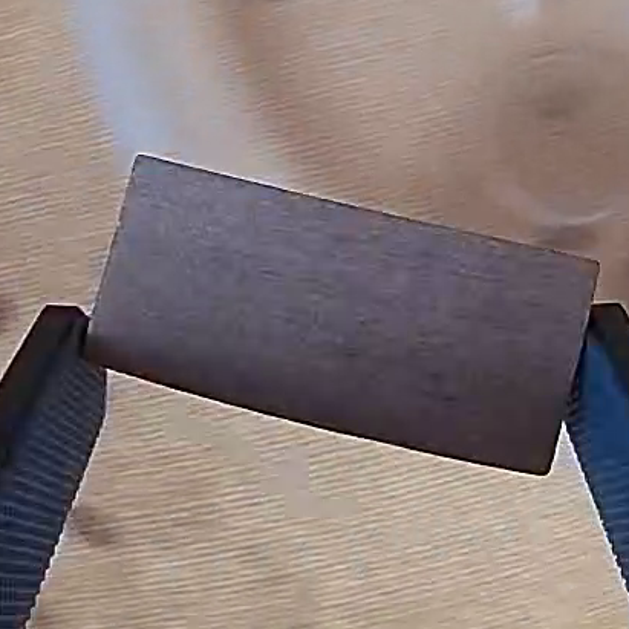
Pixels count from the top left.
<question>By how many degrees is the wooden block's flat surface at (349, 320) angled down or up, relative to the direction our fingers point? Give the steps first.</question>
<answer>Normal (right, down, forward): [-0.07, 0.01, -1.00]
Fingers: [0.02, -0.49, 0.87]
Result: 29 degrees up.</answer>
